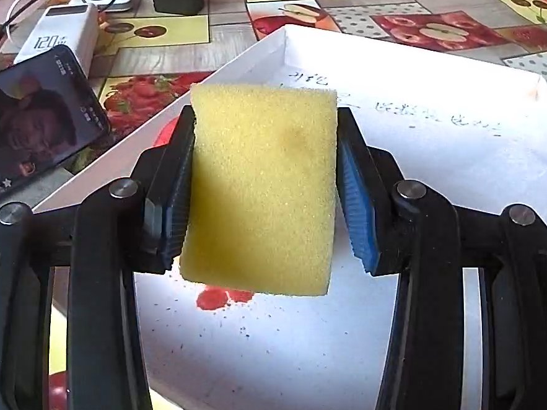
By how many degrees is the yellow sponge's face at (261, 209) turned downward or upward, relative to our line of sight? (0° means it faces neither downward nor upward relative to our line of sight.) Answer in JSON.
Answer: {"direction": "down", "degrees": 6}
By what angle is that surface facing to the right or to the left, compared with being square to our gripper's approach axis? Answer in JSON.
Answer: {"direction": "left", "degrees": 4}
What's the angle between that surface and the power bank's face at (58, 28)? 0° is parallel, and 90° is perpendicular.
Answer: 47 degrees
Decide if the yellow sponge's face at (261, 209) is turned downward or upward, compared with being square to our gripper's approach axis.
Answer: up
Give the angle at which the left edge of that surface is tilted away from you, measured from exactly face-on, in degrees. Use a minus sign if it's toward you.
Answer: 3
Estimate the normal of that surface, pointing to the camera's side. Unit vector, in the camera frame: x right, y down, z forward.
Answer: [-0.01, 0.10, -1.00]
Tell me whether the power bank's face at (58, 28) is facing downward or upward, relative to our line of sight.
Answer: up
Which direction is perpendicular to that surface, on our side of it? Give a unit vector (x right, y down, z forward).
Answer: [0.03, -0.65, -0.76]
